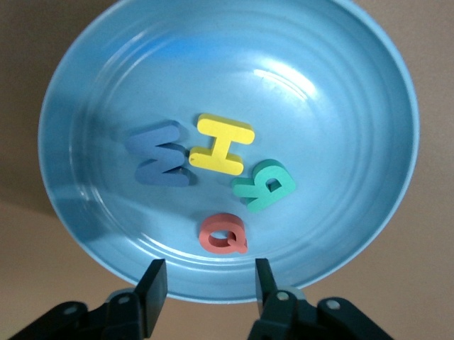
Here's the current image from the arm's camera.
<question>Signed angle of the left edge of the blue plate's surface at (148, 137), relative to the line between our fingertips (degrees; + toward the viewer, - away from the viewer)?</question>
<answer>4</answer>
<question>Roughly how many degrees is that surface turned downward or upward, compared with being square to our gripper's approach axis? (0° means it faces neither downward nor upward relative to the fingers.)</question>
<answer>24 deg down</answer>
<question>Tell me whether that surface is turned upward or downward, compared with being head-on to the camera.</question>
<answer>Down</answer>
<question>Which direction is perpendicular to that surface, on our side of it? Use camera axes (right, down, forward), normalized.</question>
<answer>(0.08, 0.50, -0.86)</answer>
